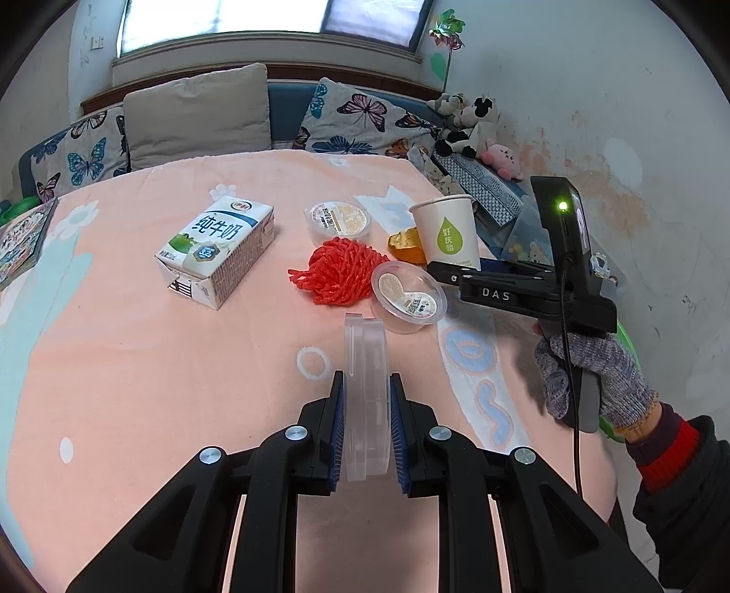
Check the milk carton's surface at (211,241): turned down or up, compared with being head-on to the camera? Up
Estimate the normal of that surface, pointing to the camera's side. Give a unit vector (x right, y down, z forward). [0.24, -0.65, -0.73]
